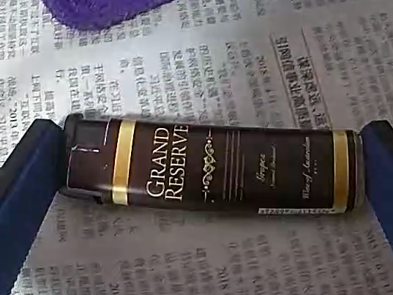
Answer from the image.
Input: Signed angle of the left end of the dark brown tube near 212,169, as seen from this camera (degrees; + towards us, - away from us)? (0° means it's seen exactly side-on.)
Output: 0
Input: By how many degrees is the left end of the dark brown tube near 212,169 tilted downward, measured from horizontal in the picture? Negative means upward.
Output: -4
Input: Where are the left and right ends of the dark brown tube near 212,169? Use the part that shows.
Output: 61,152 and 363,174
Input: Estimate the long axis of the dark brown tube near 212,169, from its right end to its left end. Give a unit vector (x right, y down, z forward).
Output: [-1.00, -0.08, 0.04]
